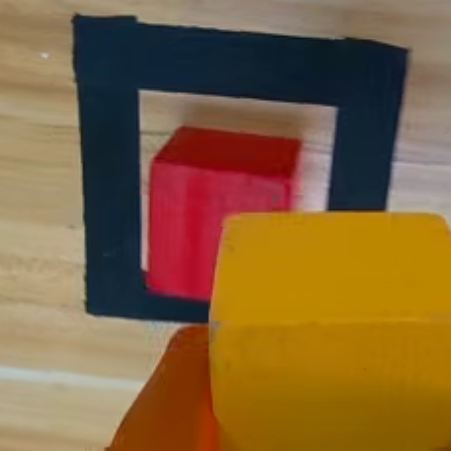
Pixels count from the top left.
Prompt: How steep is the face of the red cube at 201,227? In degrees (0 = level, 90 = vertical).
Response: 3 degrees.

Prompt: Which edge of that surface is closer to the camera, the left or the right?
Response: Right.

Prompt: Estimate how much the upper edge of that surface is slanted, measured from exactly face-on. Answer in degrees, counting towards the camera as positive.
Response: 24

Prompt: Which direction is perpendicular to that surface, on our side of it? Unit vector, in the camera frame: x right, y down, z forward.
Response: x=-0.20, y=0.40, z=-0.90

